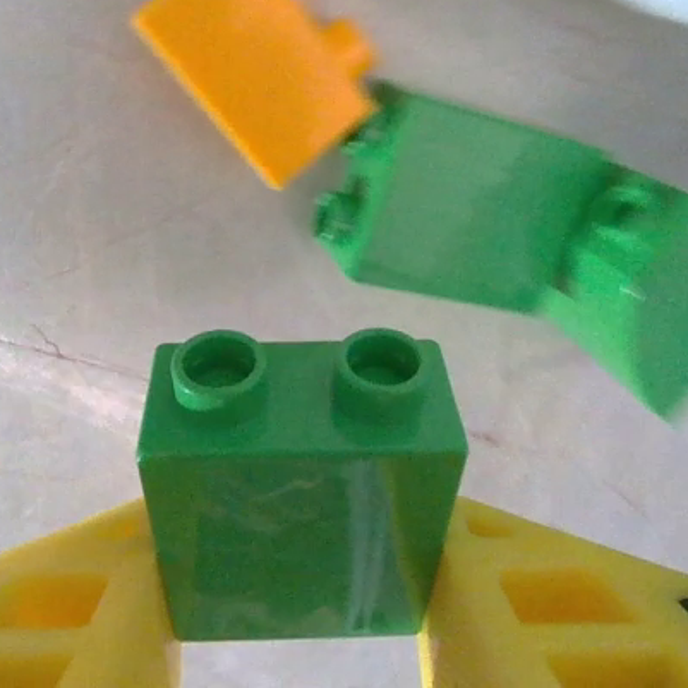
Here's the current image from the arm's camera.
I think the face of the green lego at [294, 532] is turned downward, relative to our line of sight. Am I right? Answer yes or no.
yes
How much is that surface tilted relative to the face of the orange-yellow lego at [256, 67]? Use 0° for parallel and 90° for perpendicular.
18 degrees
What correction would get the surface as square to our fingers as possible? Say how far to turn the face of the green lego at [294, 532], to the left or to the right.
turn it 1 degree to the left
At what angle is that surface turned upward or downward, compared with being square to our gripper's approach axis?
7 degrees downward
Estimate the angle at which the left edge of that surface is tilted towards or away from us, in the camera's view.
2 degrees towards us
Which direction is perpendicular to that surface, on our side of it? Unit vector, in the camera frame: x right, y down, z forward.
(0.08, 0.63, -0.77)
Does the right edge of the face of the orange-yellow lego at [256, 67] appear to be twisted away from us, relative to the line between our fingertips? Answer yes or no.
yes
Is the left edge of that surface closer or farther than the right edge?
closer
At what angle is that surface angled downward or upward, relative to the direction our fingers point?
5 degrees upward
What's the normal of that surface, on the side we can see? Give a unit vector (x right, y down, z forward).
(0.31, 0.43, -0.85)
